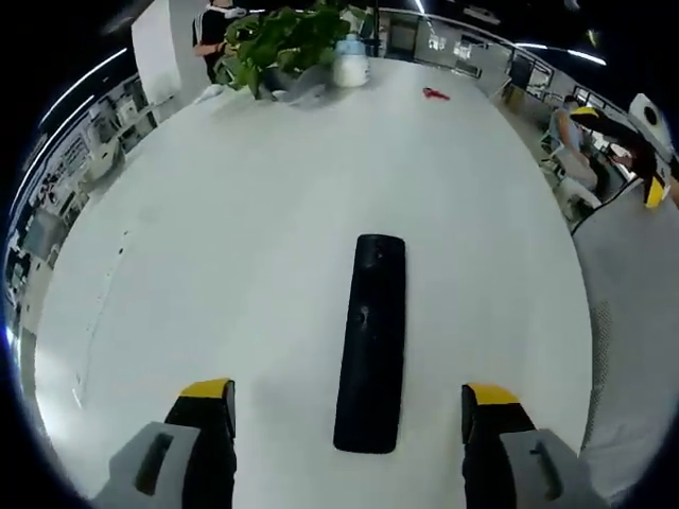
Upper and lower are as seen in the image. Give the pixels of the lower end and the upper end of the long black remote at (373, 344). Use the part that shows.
(360, 452) and (382, 235)

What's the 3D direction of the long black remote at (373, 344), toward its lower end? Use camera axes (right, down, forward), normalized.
[-0.15, 0.84, -0.52]

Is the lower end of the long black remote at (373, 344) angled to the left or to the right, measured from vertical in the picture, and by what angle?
left by 6 degrees

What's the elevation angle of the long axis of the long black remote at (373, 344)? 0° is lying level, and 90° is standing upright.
1 degree

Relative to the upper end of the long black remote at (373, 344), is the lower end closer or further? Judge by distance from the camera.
closer

